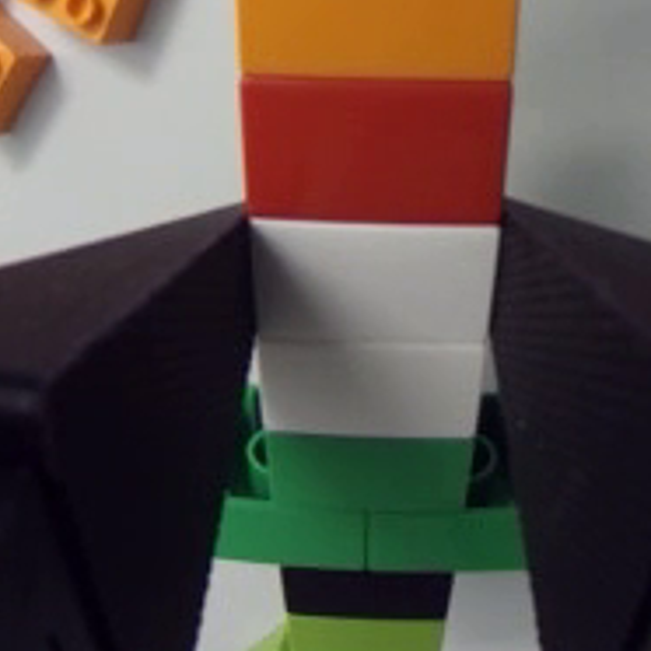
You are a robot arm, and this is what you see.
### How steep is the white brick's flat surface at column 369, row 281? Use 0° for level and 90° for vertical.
17 degrees

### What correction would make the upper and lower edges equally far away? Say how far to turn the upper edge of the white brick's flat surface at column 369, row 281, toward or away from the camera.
Turn it away from the camera by 36 degrees

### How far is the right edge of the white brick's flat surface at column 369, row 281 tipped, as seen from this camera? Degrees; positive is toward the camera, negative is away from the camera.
3

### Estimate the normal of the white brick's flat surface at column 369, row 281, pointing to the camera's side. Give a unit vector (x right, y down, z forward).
(-0.10, 0.63, -0.77)

